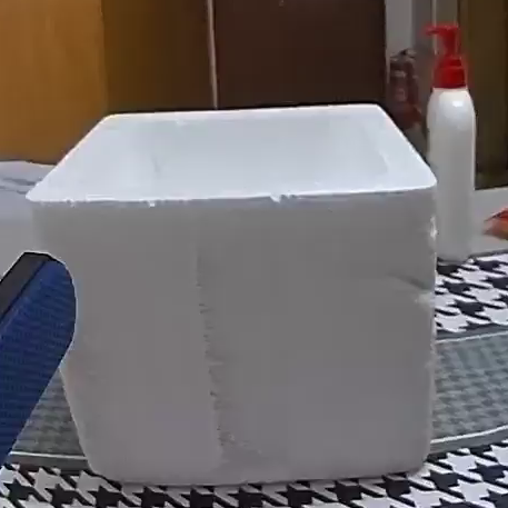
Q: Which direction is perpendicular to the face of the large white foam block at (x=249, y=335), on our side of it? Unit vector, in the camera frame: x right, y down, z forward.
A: x=0.00, y=0.41, z=-0.91
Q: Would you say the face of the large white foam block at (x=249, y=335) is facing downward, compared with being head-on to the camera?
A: Yep.
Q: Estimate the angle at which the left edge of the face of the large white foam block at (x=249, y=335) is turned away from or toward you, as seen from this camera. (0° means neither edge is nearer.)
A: 0 degrees.
